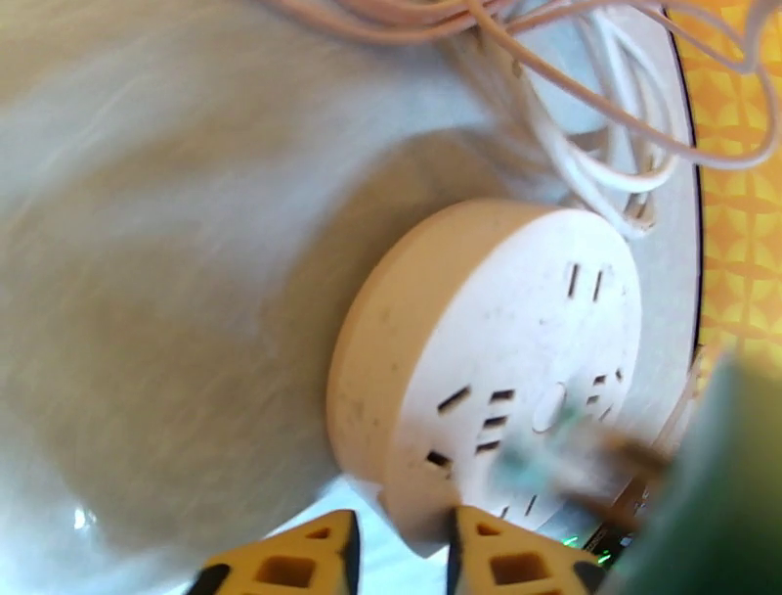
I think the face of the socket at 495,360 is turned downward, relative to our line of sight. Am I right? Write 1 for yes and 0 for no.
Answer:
1
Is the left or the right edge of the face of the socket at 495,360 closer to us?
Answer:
Left.
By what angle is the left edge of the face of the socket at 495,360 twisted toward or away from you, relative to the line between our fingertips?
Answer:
30 degrees toward.
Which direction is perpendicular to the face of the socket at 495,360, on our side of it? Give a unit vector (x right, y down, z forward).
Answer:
x=0.51, y=0.20, z=-0.84
